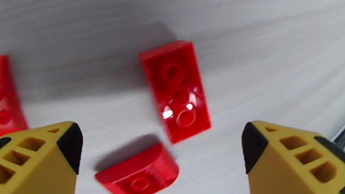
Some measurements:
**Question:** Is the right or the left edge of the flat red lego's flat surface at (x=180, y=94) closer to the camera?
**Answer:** the left edge

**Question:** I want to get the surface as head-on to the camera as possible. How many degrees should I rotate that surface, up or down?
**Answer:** turn it up by 19 deg

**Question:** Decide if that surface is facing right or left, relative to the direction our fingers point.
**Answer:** right

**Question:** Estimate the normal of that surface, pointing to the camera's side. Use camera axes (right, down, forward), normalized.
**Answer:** (0.32, 0.31, -0.89)

